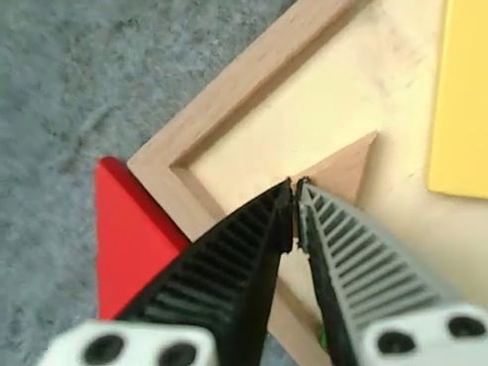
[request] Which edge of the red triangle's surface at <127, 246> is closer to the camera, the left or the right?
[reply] right
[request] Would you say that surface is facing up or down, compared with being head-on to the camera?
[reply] down
